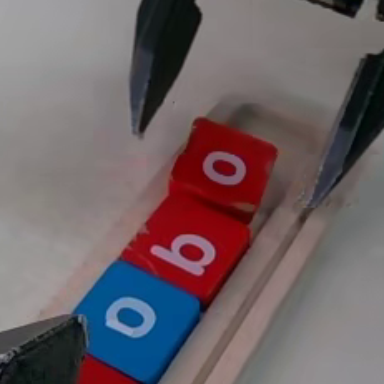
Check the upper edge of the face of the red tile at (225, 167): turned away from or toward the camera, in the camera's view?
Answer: away
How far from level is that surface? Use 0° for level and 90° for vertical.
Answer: 9°
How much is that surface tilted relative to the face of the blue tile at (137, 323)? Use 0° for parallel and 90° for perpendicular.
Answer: 8°
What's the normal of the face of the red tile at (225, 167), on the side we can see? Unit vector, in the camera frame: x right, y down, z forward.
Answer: (0.01, -0.52, -0.85)
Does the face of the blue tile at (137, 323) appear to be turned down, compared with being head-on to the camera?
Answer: no
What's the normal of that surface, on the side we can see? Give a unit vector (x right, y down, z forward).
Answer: (0.04, -0.63, -0.77)
